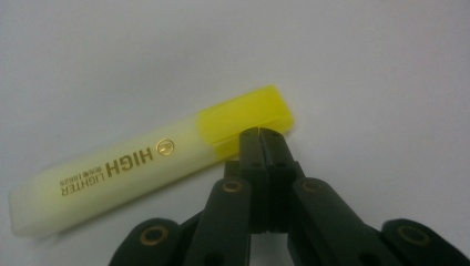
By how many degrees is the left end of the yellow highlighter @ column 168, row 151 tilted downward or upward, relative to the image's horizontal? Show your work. Ends: left column 10, row 226; right column 284, row 96
Result: downward by 25°
